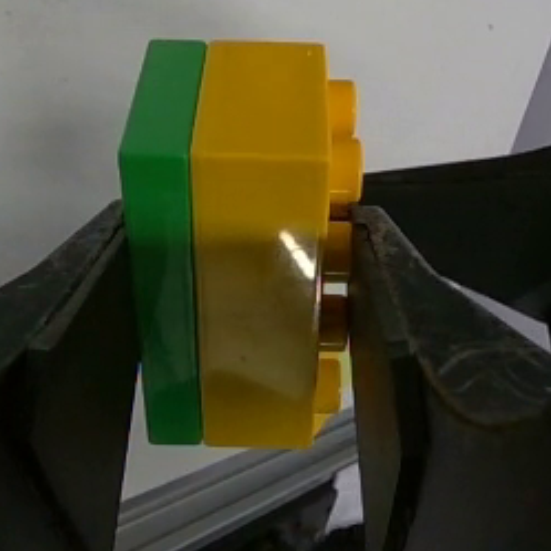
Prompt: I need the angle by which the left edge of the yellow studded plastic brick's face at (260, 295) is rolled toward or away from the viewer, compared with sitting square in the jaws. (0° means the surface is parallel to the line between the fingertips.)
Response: 0°

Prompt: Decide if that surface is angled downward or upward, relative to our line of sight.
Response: Down

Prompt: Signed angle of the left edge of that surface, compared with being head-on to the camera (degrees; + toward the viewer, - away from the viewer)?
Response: -1

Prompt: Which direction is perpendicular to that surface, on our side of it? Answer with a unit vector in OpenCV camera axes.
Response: [0.00, 0.66, -0.75]

